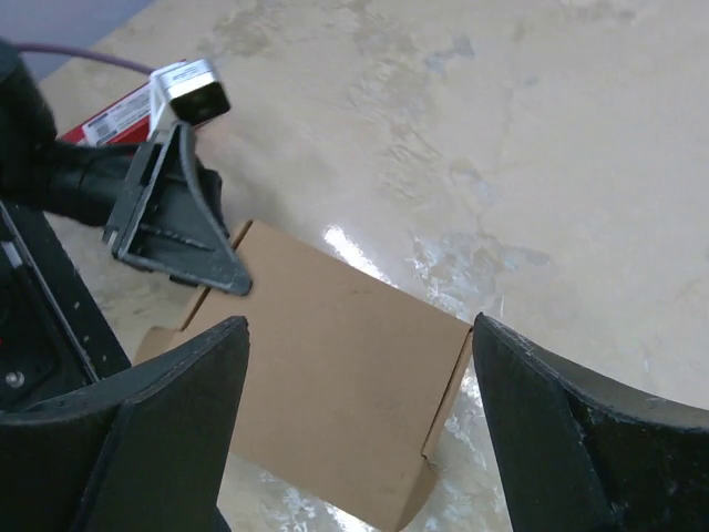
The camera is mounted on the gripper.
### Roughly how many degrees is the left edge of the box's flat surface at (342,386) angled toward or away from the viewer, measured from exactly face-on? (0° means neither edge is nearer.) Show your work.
Normal (right, down, forward): (0.12, -0.33, -0.93)
Result: 5 deg toward the viewer

